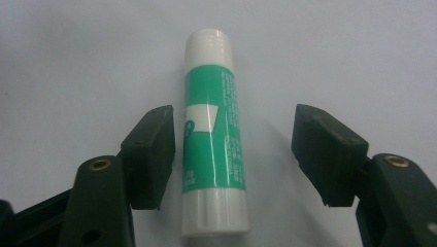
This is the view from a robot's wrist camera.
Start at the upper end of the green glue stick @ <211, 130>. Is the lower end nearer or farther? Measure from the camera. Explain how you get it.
Ends: lower <213, 235>; upper <210, 29>
Axis, upper to lower (right, down, forward): (0.03, 0.88, -0.48)
Result: Nearer
